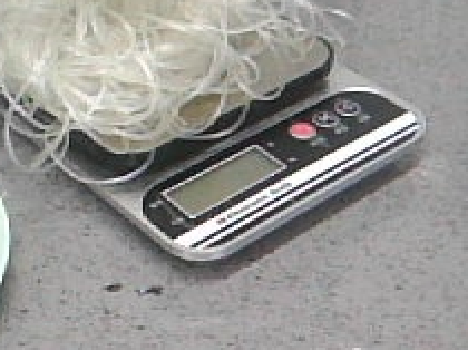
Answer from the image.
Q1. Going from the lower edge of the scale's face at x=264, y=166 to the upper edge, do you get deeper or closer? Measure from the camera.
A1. Deeper

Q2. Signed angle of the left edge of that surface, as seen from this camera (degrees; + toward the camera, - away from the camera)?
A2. 4

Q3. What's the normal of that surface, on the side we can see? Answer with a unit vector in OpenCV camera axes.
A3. [0.02, -0.78, -0.63]

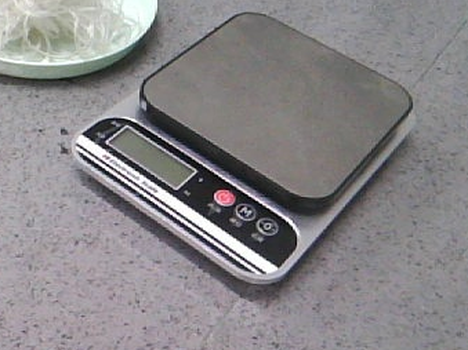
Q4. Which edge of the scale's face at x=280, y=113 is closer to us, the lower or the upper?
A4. The lower edge

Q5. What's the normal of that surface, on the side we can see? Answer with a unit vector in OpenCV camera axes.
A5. [0.26, -0.68, -0.69]

